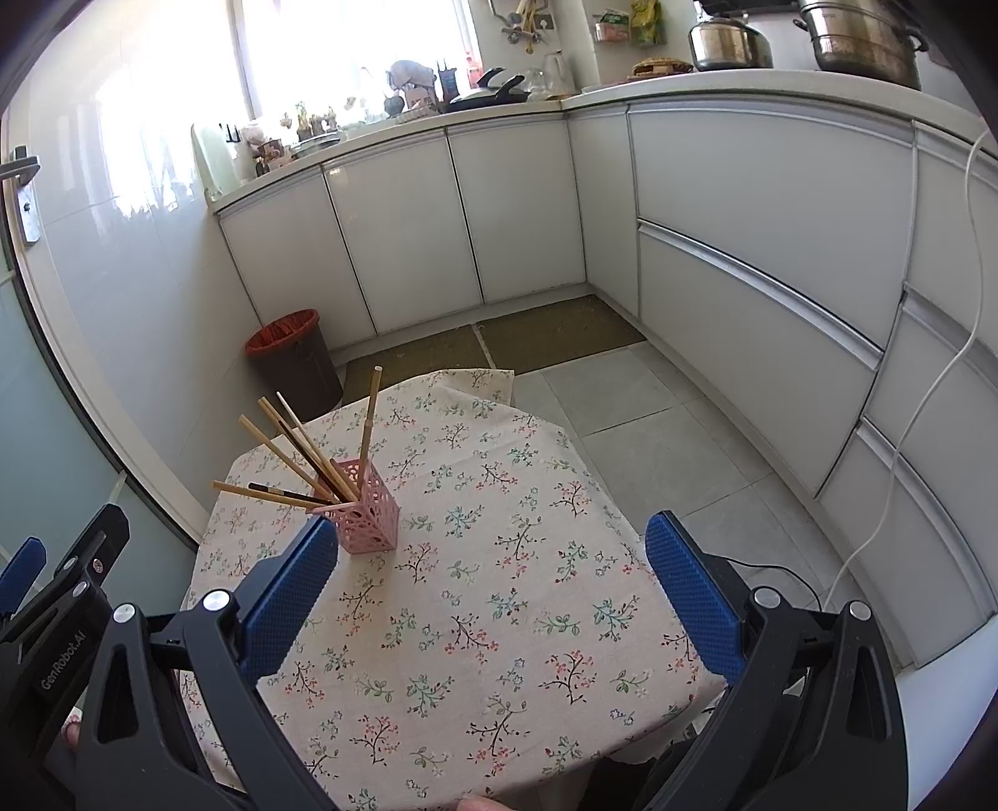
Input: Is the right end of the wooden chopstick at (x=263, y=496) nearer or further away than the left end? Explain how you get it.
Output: Ends: right (x=316, y=506); left (x=211, y=484)
Axis, left to right (right, down, forward): (0.50, 0.31, 0.81)
Result: further away
